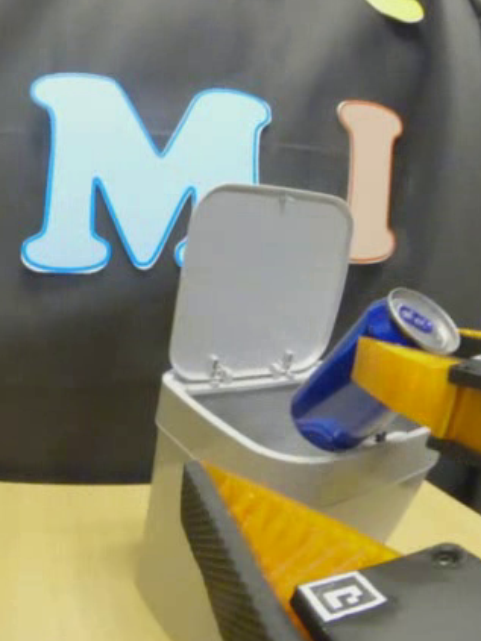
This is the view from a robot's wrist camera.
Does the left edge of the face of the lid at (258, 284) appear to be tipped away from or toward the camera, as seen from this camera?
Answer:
toward the camera
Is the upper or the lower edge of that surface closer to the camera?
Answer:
the upper edge
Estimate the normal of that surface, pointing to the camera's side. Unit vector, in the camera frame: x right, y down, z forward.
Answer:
(0.55, 0.25, -0.80)
